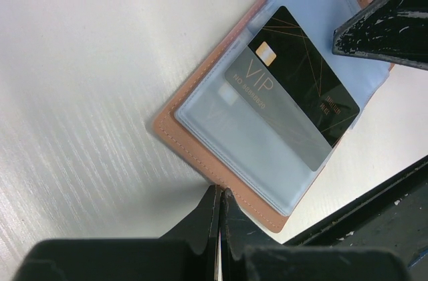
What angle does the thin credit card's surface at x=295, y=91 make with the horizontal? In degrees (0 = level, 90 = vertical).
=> 2 degrees
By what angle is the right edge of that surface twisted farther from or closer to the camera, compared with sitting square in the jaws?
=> 22 degrees farther
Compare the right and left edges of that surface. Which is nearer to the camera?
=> Left
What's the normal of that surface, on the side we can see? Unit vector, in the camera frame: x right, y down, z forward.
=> (0.34, 0.02, -0.94)
